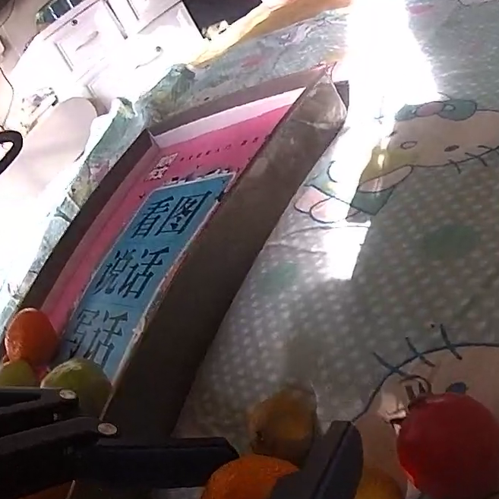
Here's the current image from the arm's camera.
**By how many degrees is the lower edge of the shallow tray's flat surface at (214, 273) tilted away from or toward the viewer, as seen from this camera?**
Away from the viewer by 2°.

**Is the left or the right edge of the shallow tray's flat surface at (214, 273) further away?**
The right edge.

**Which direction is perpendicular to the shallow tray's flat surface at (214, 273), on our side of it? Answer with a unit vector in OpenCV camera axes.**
x=0.68, y=0.00, z=-0.73

